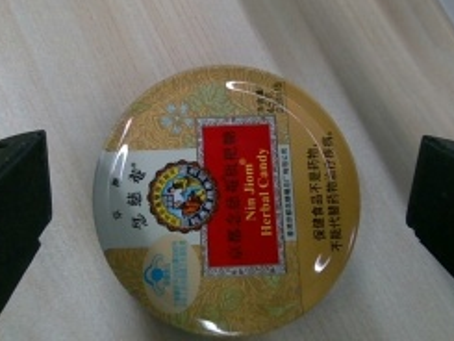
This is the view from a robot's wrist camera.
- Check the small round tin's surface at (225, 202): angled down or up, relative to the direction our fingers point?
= up
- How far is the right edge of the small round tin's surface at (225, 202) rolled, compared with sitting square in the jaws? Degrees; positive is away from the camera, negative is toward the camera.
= 1
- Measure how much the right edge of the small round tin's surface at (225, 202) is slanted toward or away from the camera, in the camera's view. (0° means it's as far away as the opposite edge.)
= 7° away from the camera
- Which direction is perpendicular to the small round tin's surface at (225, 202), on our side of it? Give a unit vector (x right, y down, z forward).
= [0.13, -0.03, -0.99]
